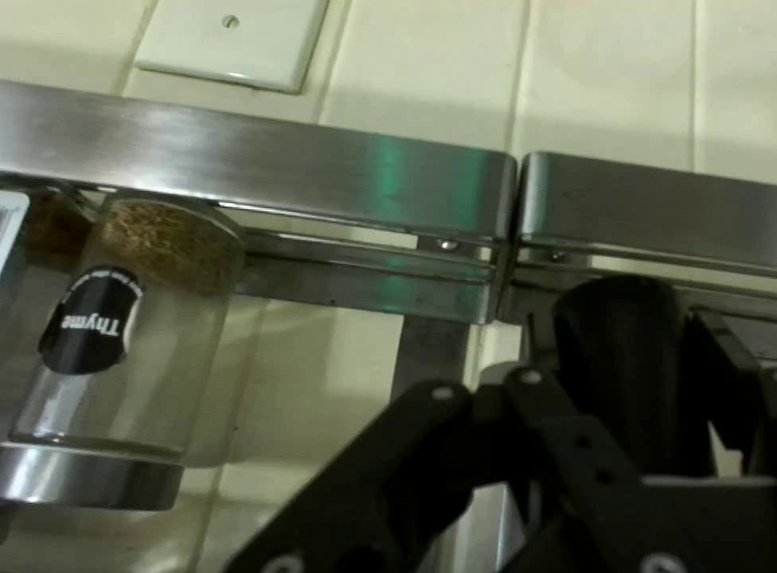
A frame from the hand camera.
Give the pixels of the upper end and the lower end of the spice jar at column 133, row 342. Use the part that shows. column 179, row 196 and column 81, row 505
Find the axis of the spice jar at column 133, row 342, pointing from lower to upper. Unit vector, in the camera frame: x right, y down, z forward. [0.14, -0.93, 0.34]
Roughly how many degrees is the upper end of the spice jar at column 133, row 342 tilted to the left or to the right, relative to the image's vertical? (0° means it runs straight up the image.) 18° right
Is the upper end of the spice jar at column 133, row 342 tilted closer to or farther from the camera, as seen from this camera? Farther
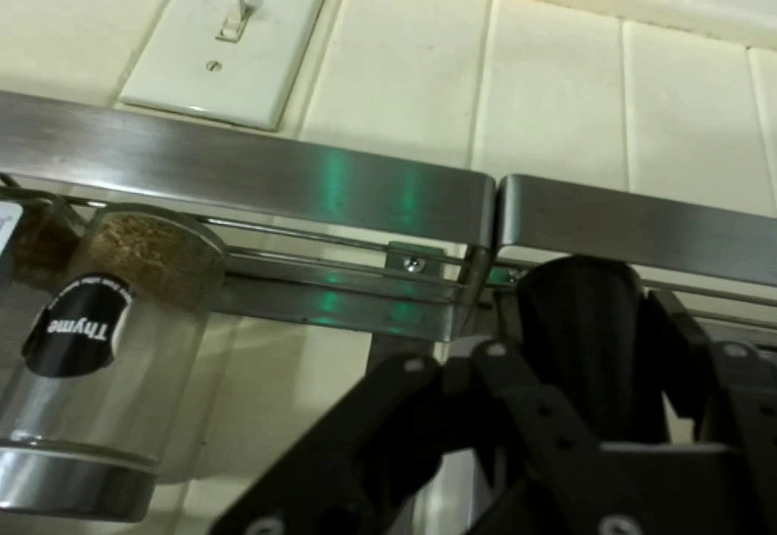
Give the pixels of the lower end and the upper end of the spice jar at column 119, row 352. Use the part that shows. column 56, row 517 and column 173, row 212
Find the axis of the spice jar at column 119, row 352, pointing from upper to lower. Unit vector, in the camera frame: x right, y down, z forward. [-0.11, 0.86, -0.49]
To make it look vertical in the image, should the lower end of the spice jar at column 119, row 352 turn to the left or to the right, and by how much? Turn it 21° right
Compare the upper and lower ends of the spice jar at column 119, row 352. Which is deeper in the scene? Upper
